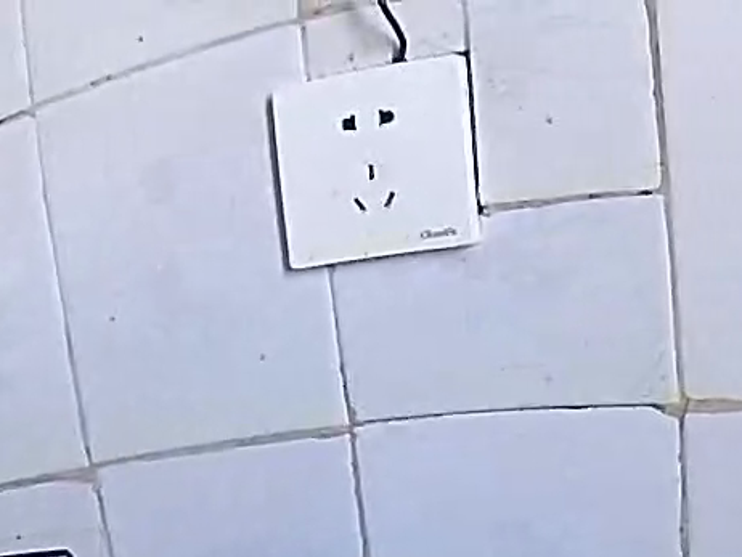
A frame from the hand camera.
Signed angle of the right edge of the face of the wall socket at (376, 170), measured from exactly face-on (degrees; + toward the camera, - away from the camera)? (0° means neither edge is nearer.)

25

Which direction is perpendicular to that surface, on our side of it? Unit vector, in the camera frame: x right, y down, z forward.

(-0.42, 0.05, -0.90)

